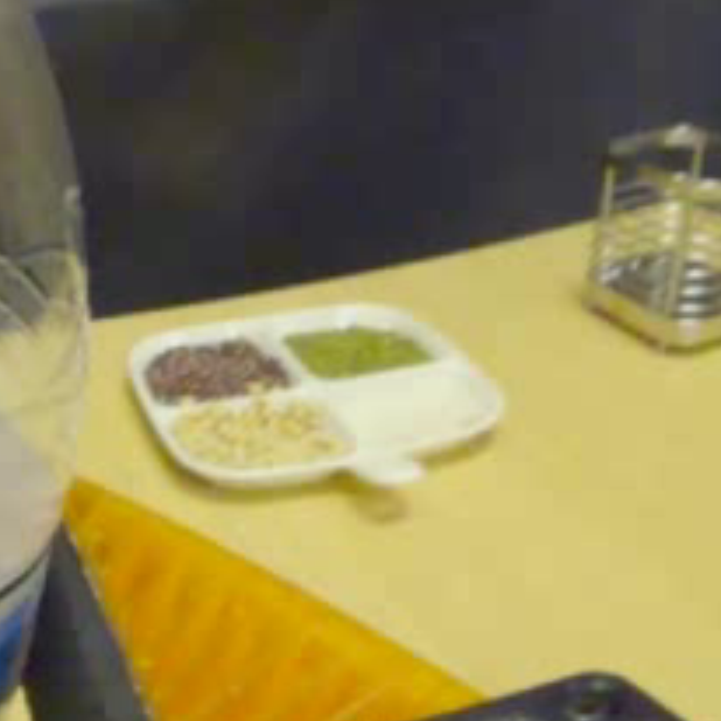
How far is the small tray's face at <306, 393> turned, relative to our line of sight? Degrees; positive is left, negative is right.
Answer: -7
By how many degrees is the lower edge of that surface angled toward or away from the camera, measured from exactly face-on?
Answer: Toward by 59 degrees
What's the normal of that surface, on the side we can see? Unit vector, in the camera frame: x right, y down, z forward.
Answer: x=0.07, y=-0.87, z=-0.49
